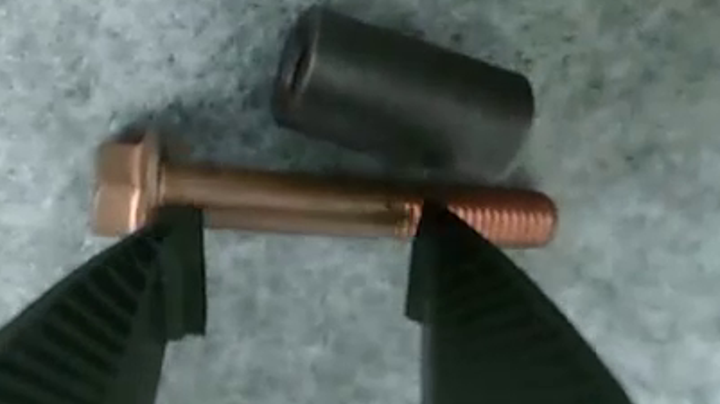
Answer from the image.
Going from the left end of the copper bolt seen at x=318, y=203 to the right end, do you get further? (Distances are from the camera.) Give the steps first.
Ends: right x=555, y=222; left x=94, y=185
Axis, left to right (right, down, forward): x=0.95, y=0.07, z=0.31
Result: yes
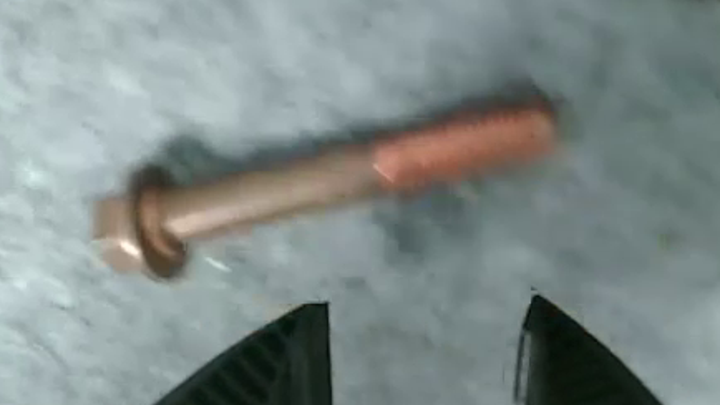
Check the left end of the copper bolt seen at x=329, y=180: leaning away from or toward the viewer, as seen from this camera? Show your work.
Ends: left x=94, y=237; right x=556, y=124
Axis, right to left (right, down, forward): x=-0.92, y=0.21, z=0.33
Result: away
